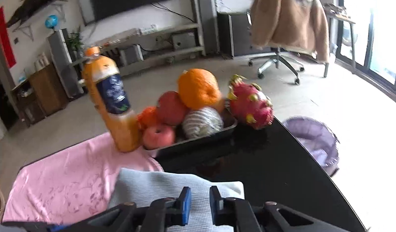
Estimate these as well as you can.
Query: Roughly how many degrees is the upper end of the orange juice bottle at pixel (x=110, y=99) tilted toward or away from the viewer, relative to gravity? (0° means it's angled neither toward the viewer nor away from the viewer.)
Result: 4 degrees away from the viewer
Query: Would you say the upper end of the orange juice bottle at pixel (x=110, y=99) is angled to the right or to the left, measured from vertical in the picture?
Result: To the left
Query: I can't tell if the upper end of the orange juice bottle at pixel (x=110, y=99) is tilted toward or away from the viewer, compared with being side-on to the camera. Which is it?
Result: Toward the viewer
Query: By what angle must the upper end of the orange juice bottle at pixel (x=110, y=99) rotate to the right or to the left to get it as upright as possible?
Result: Turn it 1 degree to the left
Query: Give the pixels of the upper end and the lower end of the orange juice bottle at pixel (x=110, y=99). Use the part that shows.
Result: (x=91, y=47) and (x=133, y=150)
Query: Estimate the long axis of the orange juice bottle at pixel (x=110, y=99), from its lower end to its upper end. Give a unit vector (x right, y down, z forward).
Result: x=-0.16, y=-0.84, z=-0.51
